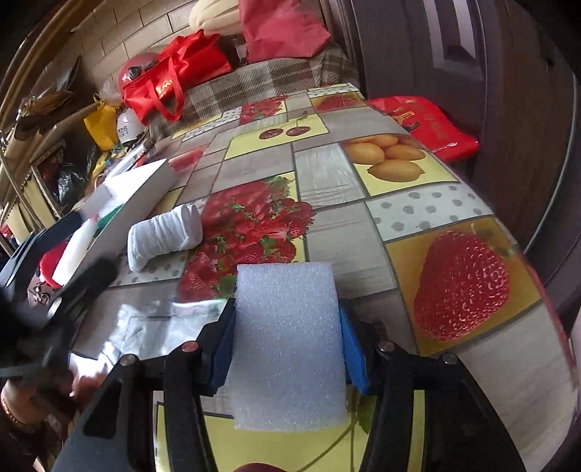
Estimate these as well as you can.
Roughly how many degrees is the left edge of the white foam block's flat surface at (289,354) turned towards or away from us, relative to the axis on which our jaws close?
3 deg away from us

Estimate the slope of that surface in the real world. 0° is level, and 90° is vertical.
13 deg

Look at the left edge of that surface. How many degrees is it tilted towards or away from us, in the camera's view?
3 deg away from us

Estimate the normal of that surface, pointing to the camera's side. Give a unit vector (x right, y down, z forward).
x=-0.04, y=-0.61, z=-0.79

